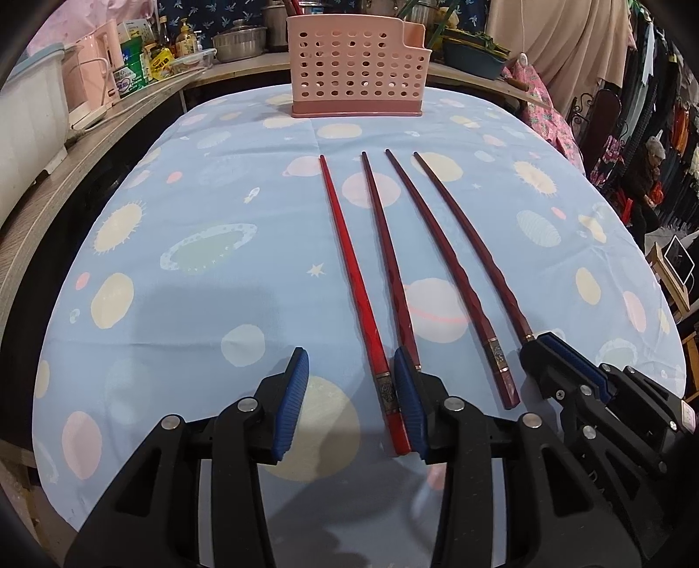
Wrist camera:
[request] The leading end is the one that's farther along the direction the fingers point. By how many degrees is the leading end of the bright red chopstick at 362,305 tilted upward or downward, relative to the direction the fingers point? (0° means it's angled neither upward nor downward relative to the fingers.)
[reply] 40 degrees up
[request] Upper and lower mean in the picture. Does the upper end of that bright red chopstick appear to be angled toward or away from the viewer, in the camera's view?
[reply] away
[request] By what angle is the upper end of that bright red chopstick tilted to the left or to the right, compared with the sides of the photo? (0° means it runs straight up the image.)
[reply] 15 degrees left
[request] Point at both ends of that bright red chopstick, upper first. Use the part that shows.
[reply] 321,155 and 402,455
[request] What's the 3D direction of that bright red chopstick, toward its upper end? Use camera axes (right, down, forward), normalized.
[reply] (-0.21, -0.81, 0.55)
